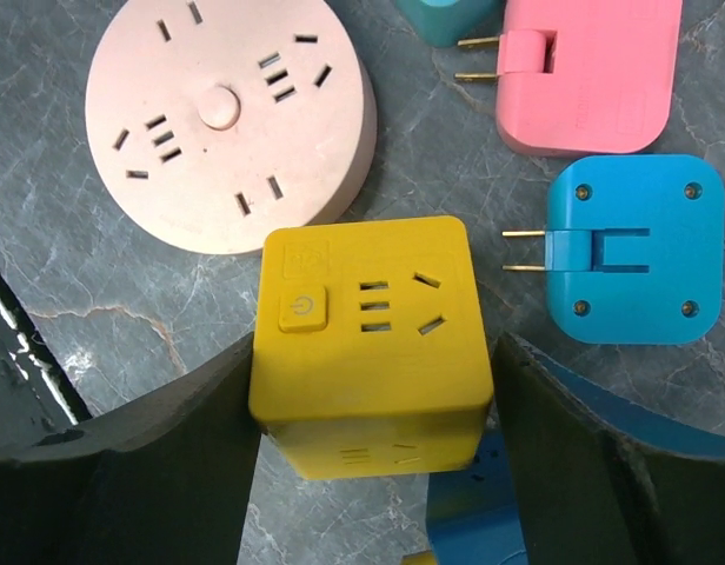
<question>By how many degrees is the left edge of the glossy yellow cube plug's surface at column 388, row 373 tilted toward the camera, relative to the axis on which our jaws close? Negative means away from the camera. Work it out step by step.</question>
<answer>Normal (right, down, forward): x=-0.11, y=-0.45, z=-0.89
Line between the fingertips: x=1.00, y=0.00, z=-0.05
Result: -4</answer>
